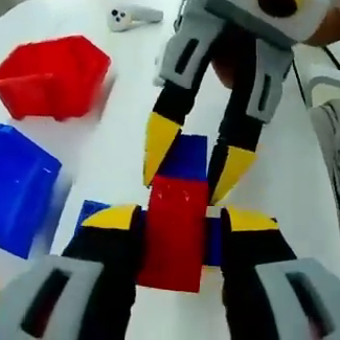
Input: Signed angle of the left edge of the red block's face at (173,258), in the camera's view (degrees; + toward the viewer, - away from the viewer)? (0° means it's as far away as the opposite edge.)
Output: -2
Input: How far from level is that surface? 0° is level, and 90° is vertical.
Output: 6 degrees
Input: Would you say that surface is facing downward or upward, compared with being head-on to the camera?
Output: up
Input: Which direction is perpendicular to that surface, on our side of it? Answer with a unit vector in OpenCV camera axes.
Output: (-0.05, -0.56, -0.83)
